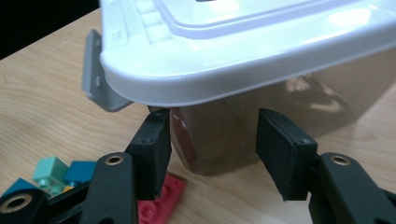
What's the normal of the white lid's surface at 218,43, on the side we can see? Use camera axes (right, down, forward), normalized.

(-0.09, -0.63, -0.77)

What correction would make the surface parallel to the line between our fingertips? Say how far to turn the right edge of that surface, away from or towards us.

Turn it away from us by 6°.

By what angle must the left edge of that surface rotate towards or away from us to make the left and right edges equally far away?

Turn it towards us by 3°.

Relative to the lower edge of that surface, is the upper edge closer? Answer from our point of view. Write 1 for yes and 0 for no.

0

